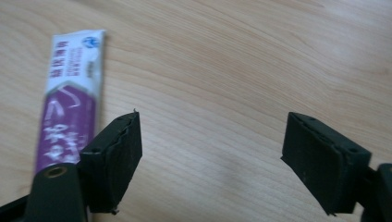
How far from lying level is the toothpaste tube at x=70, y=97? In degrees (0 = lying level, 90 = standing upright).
4 degrees
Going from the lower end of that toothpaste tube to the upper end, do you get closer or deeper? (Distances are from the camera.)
deeper
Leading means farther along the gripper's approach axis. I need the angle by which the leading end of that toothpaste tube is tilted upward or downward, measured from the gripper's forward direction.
upward by 45 degrees
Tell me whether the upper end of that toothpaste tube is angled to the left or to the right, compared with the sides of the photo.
to the right
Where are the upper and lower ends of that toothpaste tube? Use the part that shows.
x=82, y=23 and x=59, y=172
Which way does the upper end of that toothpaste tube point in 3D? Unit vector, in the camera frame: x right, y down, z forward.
x=-0.15, y=-0.89, z=0.44
